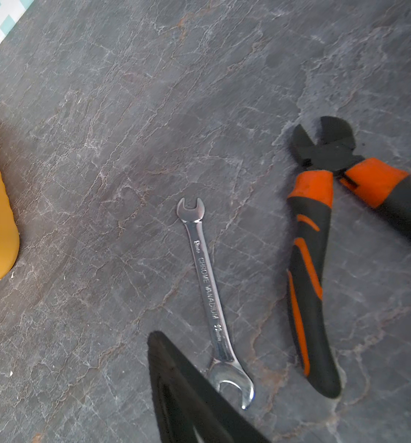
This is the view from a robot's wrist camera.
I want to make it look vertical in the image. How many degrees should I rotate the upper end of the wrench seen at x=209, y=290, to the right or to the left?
Turn it to the right by 13 degrees

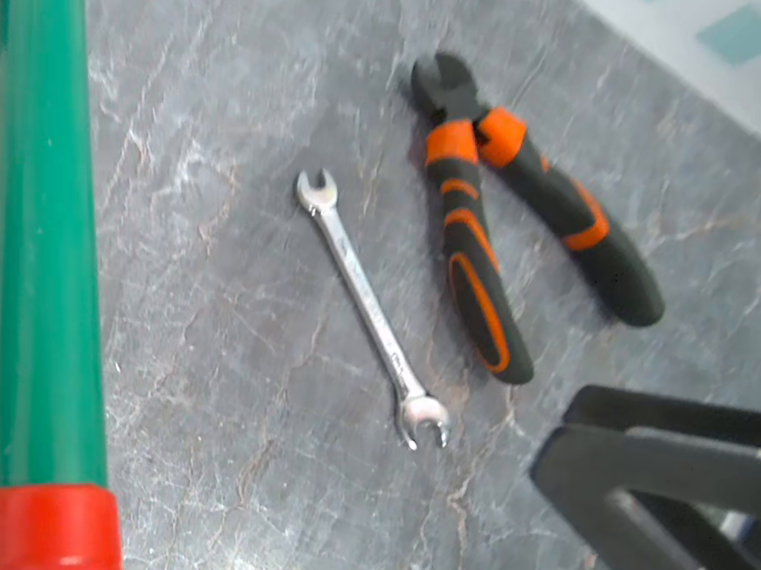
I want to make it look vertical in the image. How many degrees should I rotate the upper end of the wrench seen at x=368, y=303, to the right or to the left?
Turn it to the right by 26 degrees

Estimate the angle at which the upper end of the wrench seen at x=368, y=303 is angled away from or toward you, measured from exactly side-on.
Toward me by 3 degrees

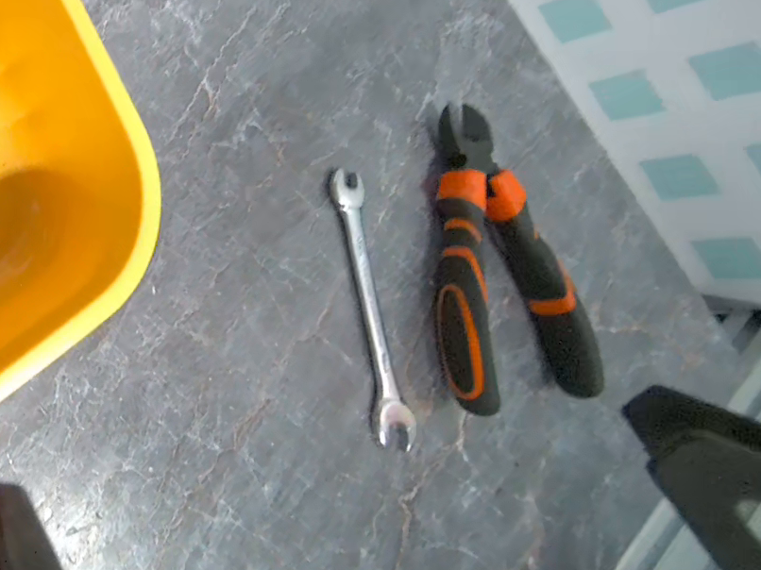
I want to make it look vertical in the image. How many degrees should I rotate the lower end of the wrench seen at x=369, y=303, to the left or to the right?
Turn it to the left by 12 degrees

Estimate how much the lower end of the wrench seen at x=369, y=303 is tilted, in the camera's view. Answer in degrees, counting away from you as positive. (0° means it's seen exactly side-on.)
4

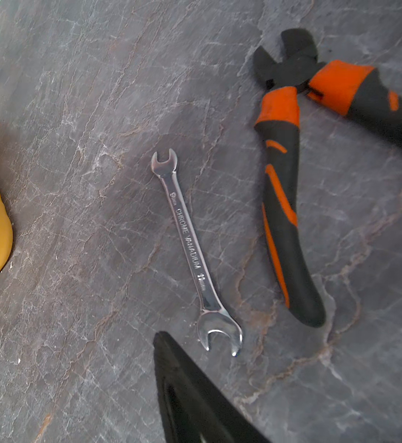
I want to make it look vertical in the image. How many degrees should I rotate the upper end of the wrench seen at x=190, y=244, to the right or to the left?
Turn it to the right by 18 degrees

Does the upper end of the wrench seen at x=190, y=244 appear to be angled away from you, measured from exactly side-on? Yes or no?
Yes

